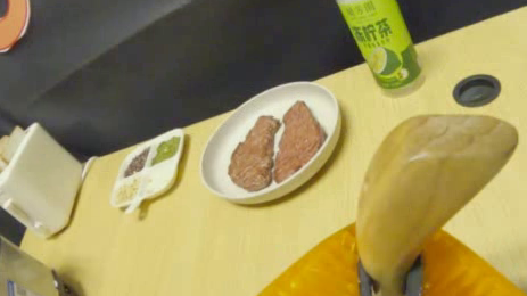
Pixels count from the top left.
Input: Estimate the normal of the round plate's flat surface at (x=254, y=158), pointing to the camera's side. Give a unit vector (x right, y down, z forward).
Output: [-0.56, -0.61, -0.56]
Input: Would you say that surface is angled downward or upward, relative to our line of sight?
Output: upward
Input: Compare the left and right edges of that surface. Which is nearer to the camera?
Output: the right edge
